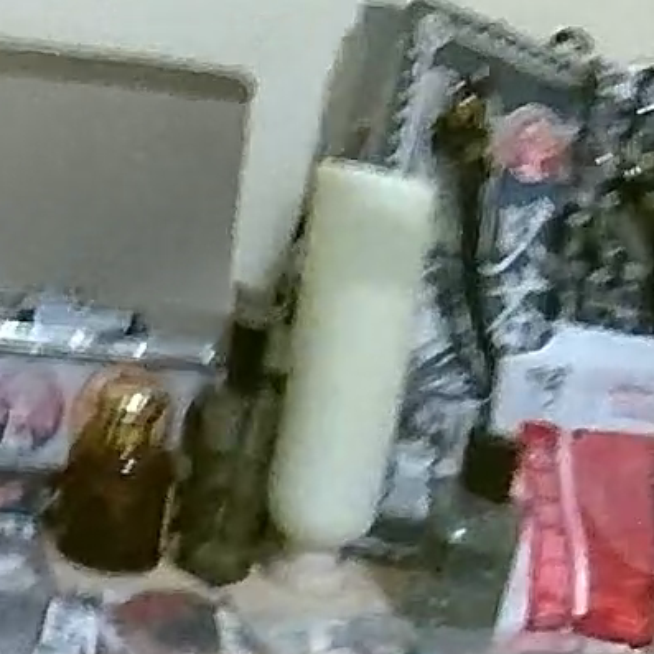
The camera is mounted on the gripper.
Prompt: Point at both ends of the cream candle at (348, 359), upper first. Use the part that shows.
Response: (378, 167) and (312, 553)

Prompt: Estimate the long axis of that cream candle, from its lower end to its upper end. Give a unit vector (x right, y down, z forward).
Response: x=0.18, y=-0.97, z=-0.17

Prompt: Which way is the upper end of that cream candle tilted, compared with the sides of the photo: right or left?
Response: Right.

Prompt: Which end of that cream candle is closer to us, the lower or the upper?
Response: The upper end.

